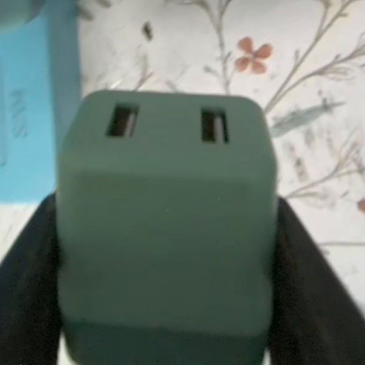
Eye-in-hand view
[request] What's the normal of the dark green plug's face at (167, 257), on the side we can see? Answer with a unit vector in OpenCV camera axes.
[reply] x=-0.01, y=0.54, z=-0.84
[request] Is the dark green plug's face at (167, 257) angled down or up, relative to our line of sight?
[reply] Down
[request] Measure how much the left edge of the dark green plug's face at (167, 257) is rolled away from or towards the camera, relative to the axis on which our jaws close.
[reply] Away from the camera by 3 deg
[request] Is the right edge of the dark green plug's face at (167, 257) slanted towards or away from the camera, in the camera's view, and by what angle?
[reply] Towards the camera by 3 deg
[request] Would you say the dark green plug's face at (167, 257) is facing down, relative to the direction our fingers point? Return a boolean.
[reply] False
